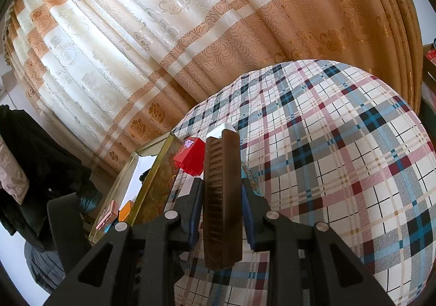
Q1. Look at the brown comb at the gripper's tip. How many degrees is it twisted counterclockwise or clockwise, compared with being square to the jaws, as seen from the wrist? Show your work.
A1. Ends: upper x=222, y=129; lower x=222, y=270
Axis, lower to upper (right, down, forward): (0.00, -0.94, 0.35)
Fingers: (0.01, -0.33, 0.94)
Result: 0°.

